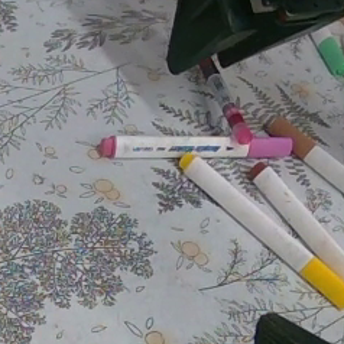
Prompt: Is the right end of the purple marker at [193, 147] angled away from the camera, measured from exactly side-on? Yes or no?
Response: yes

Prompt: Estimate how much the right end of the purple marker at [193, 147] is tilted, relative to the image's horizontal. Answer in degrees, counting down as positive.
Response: 1

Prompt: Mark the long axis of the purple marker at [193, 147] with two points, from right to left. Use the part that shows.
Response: [292, 149] and [99, 146]

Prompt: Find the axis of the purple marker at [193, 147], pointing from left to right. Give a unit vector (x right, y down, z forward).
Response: [0.92, 0.01, 0.40]

